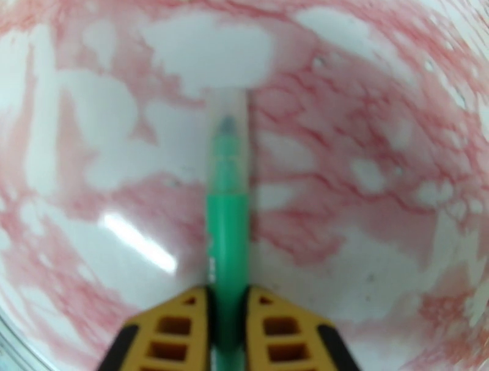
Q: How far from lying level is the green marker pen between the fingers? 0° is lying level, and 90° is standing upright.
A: 9°
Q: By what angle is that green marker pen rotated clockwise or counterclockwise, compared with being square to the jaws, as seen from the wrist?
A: 1° clockwise
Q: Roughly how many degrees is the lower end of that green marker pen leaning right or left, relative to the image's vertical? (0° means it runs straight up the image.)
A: 0°
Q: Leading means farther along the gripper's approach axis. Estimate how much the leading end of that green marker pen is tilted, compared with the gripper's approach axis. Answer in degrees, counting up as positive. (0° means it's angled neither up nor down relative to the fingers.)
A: 54
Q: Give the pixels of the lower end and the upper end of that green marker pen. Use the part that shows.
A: (228, 370) and (229, 88)
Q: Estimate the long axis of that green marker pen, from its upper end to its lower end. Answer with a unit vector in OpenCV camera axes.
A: (0.00, 0.99, -0.12)
